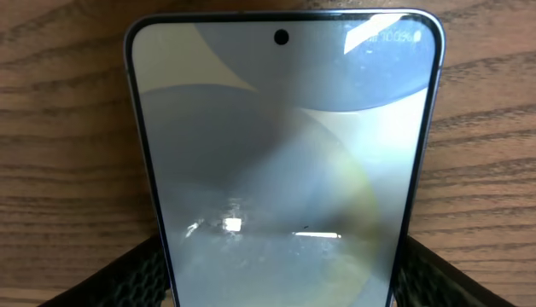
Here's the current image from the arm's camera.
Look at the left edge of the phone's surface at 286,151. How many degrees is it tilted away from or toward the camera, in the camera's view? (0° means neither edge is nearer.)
0°.
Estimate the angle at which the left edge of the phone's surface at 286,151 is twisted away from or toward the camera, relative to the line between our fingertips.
2° away.
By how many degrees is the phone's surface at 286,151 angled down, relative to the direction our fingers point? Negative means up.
-1
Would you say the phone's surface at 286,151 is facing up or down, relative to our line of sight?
Down.
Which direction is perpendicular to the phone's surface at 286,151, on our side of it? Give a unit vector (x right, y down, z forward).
(-0.05, 0.42, -0.91)
